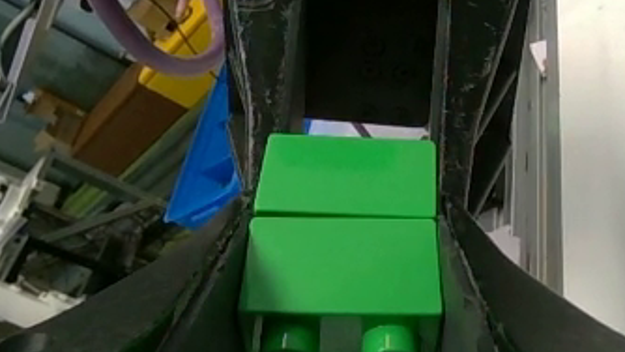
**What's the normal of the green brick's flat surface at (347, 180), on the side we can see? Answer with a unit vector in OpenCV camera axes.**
x=-0.06, y=-0.67, z=-0.74

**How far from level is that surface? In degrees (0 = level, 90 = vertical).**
50 degrees

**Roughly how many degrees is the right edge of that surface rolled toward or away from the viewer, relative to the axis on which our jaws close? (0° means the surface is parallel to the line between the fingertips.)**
0 degrees

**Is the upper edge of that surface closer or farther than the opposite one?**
farther

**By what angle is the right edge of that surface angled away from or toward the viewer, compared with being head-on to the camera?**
toward the viewer by 2 degrees

